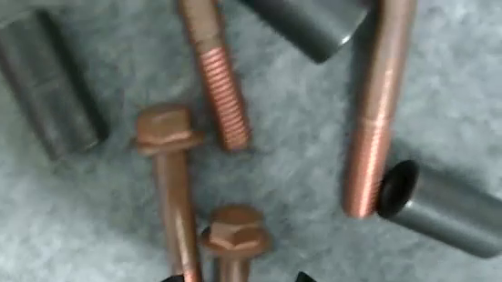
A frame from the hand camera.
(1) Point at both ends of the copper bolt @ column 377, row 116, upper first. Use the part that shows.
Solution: column 399, row 0 and column 357, row 217
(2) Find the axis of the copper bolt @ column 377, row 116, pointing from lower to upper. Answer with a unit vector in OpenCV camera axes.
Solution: x=0.05, y=-0.97, z=-0.25
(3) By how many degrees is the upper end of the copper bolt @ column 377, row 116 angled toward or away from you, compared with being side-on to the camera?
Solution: 11 degrees toward
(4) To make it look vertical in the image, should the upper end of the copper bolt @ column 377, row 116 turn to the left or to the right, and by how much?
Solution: turn it 11 degrees left
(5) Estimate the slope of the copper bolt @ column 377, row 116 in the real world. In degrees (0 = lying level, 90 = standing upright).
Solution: 4 degrees
